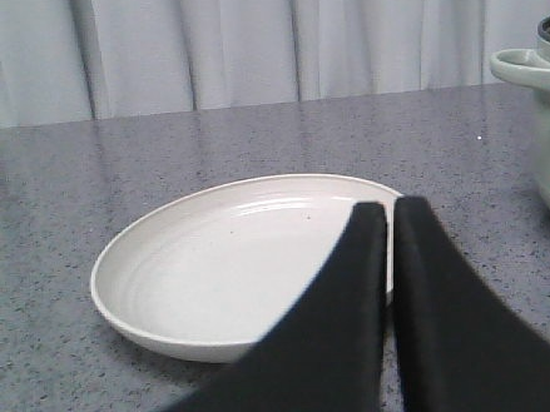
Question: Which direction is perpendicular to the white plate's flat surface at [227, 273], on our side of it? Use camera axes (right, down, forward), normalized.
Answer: [-0.09, -0.89, -0.45]

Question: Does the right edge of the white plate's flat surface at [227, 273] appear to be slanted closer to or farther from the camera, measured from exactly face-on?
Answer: closer to the camera

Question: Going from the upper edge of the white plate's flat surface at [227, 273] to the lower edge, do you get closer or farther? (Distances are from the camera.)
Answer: closer

